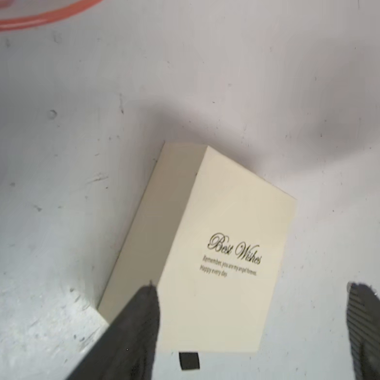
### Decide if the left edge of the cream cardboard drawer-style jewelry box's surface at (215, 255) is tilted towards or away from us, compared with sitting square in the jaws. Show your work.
Normal (right, down, forward): [0.61, 0.16, -0.78]
Line between the fingertips: [0.99, 0.01, -0.12]
Result: towards us

